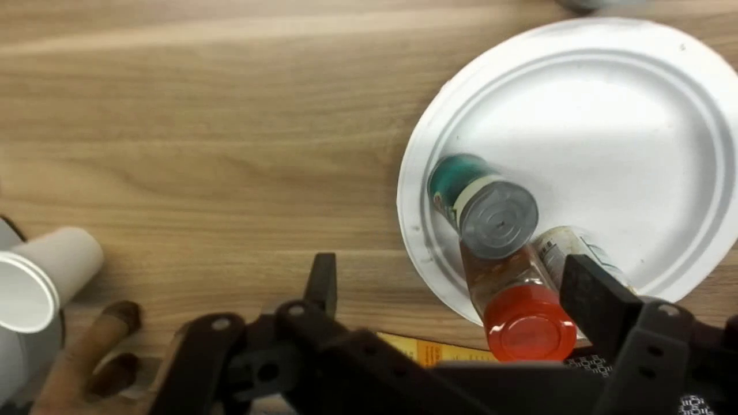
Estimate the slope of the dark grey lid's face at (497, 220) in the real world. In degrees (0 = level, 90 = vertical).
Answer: 12°
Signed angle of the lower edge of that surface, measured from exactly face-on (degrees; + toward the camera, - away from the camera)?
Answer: -16
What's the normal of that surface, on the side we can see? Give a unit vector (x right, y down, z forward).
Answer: x=0.04, y=0.23, z=-0.97
